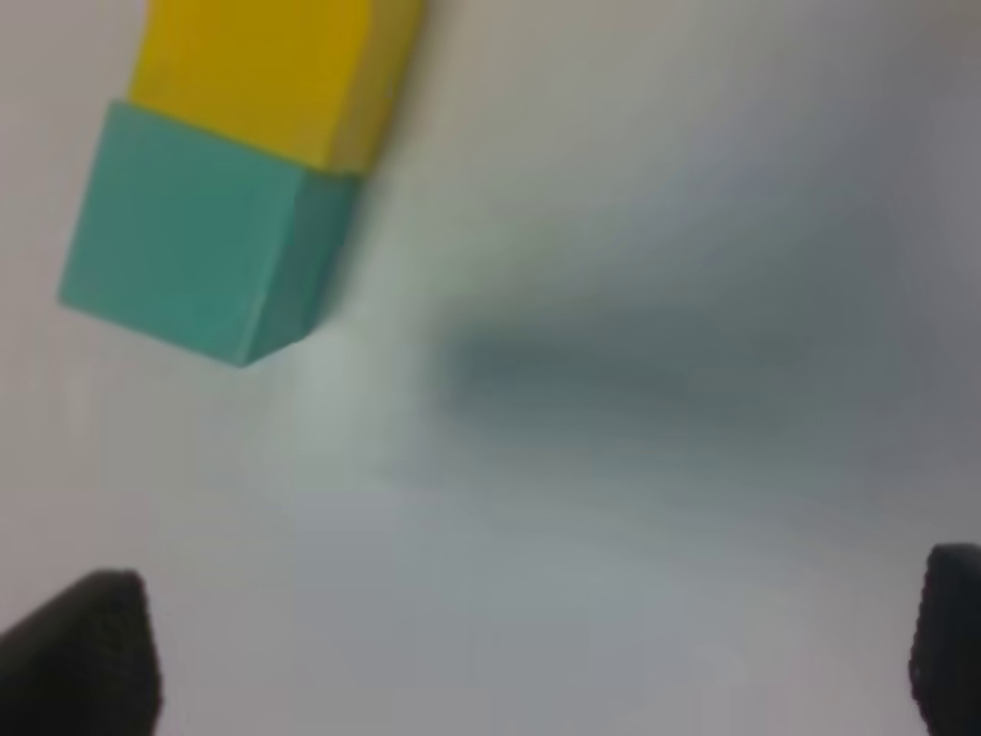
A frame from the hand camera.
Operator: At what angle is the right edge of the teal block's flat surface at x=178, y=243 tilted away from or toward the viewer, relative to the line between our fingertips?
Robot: 8 degrees toward the viewer
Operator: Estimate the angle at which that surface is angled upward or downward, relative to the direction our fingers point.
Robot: 15 degrees upward
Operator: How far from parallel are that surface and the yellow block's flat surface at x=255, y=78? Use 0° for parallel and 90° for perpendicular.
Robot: 3 degrees
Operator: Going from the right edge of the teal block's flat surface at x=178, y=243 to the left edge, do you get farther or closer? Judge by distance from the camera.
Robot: Farther
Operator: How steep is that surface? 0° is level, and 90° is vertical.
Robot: 1 degree
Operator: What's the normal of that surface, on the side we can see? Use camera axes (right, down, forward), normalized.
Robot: x=-0.11, y=0.14, z=-0.98
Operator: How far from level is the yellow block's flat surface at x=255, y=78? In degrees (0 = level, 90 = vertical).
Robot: 2 degrees
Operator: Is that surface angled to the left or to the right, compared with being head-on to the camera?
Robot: To the left
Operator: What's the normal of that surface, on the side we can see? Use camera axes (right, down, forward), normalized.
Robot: x=-0.07, y=0.10, z=-0.99
